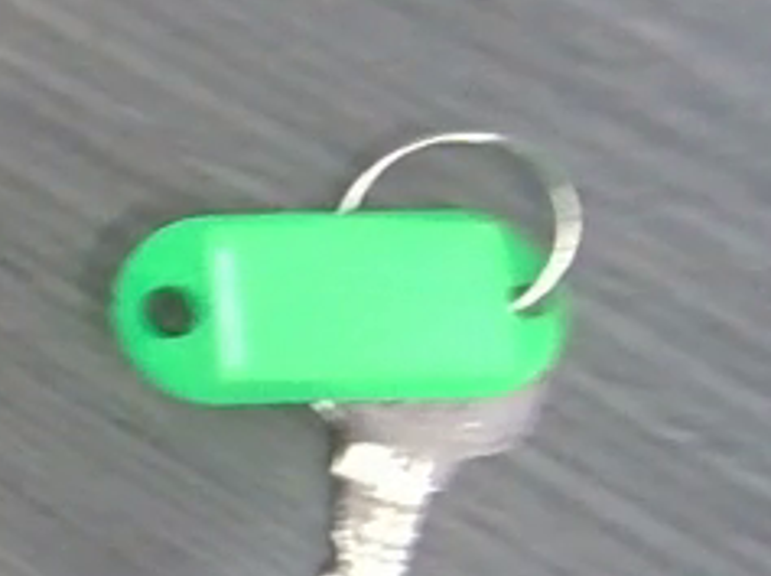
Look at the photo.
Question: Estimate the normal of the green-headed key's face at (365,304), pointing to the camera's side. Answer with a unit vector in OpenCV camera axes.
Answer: (0.47, -0.21, -0.86)

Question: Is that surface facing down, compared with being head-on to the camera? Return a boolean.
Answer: False

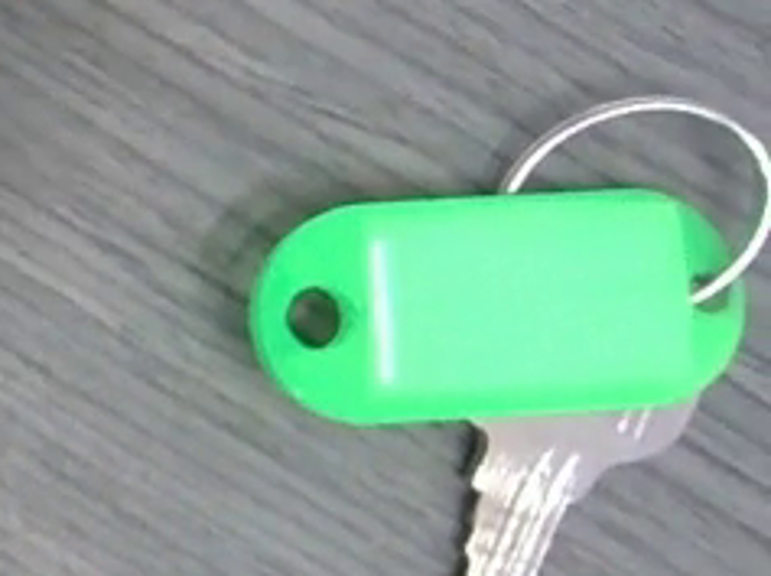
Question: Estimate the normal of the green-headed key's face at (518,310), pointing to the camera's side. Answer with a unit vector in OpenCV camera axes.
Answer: (0.57, -0.08, -0.82)

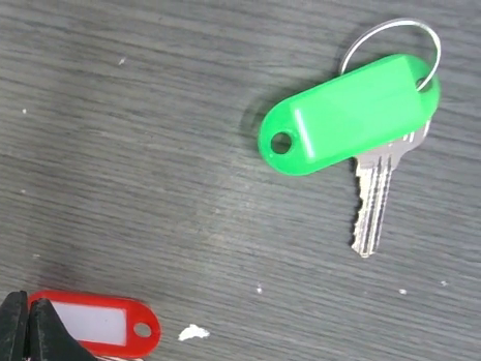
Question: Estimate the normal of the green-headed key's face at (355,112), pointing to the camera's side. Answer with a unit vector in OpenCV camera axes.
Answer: (0.33, 0.02, -0.94)

